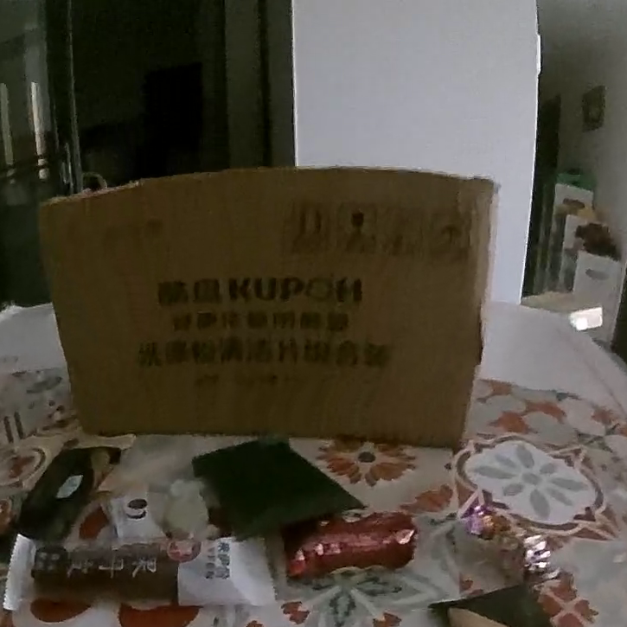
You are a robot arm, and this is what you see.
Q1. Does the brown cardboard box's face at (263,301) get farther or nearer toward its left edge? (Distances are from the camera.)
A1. Farther.

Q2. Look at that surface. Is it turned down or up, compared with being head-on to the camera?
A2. Down.

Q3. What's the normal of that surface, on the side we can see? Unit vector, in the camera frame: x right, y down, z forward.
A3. x=-0.12, y=0.30, z=-0.95

